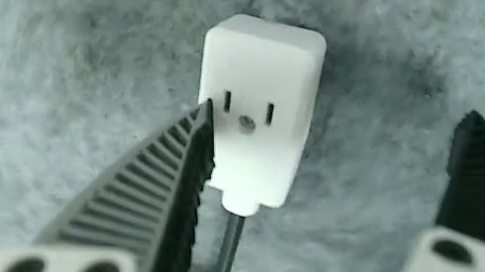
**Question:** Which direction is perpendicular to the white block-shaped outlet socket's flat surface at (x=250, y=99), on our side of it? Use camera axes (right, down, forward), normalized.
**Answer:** (-0.27, 0.42, -0.87)

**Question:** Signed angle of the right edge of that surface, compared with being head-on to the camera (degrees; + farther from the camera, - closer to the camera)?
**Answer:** -15

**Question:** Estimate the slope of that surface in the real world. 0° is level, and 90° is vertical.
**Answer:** 2 deg.

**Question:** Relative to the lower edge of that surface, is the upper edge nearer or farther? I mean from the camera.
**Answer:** Nearer.

